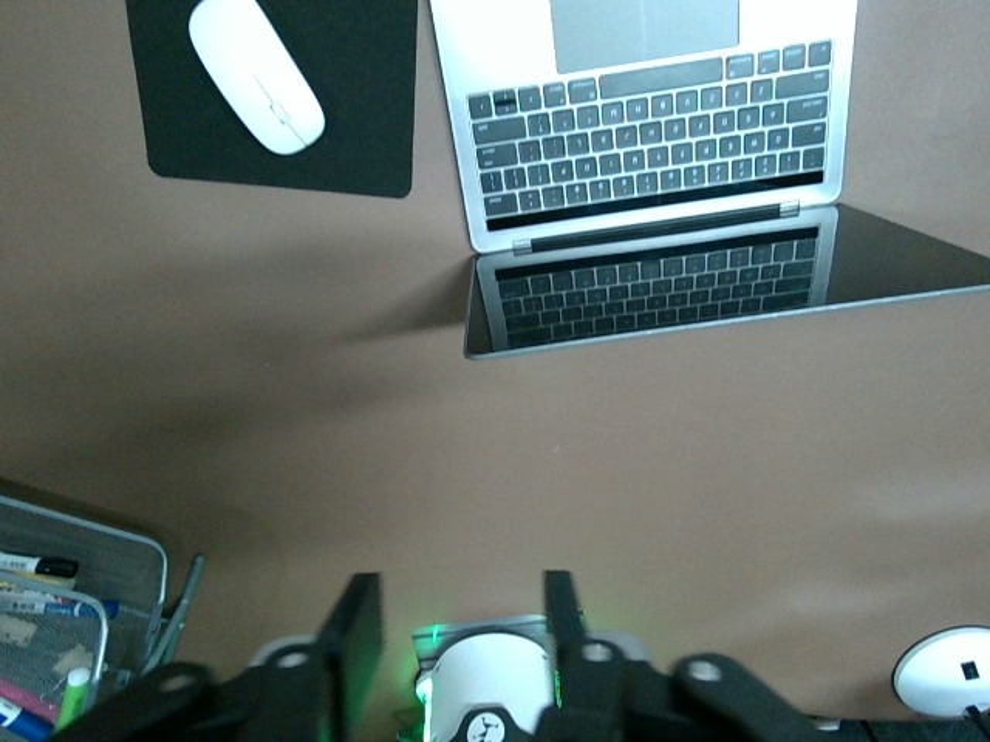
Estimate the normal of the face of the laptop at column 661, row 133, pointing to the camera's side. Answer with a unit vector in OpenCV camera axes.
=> [0.02, 0.41, -0.91]
